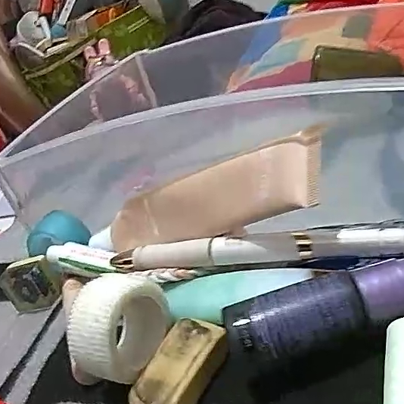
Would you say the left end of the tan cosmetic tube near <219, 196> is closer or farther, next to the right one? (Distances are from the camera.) Farther
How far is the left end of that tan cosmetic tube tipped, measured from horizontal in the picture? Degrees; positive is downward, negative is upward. 18
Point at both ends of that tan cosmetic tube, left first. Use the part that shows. <110, 237> and <332, 163>
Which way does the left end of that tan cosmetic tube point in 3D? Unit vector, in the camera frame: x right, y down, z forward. [-0.69, 0.22, 0.69]
